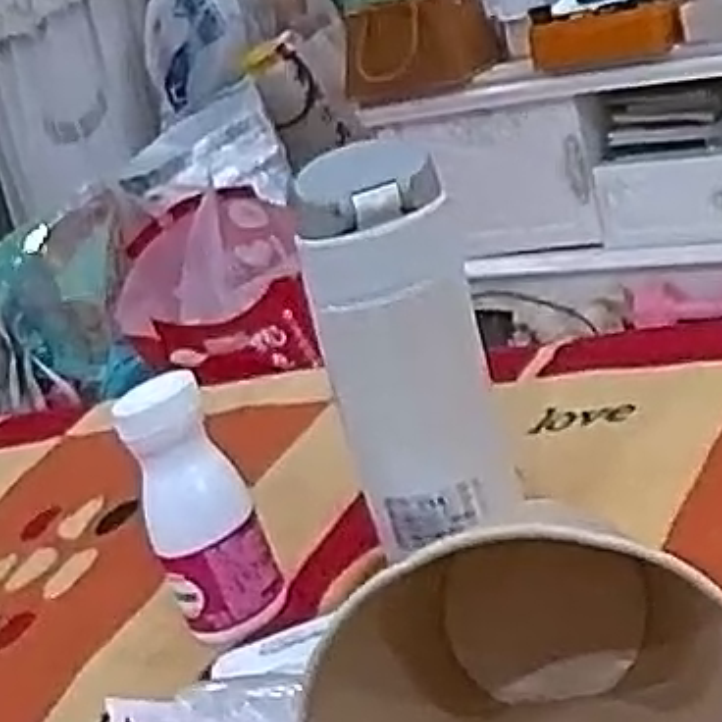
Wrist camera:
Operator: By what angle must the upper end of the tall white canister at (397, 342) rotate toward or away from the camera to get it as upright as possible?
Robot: Turn it 2° away from the camera
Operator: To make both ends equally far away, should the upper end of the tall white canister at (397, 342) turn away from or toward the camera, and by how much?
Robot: Turn it 20° away from the camera
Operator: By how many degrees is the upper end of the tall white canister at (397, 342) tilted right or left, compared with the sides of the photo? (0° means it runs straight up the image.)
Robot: 15° left
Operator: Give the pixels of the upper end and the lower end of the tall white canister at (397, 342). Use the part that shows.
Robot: (349, 145) and (454, 537)
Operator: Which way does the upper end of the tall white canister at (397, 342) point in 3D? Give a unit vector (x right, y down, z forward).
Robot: (-0.29, -0.90, -0.33)
